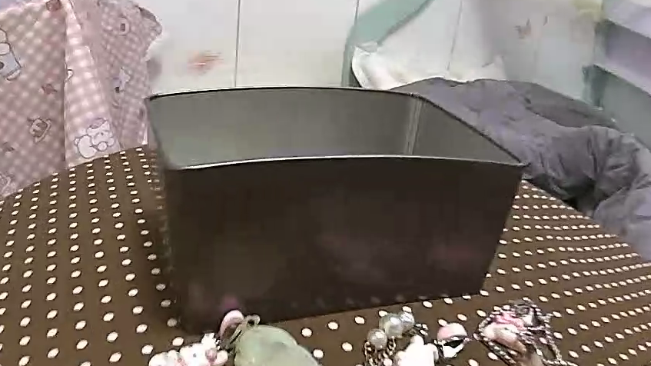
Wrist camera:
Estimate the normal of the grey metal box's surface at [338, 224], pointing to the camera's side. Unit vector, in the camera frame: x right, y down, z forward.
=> x=0.38, y=0.43, z=-0.82
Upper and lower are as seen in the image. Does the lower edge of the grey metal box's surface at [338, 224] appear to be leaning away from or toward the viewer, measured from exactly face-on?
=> Away.
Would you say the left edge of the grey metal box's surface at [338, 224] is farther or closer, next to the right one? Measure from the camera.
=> Closer.
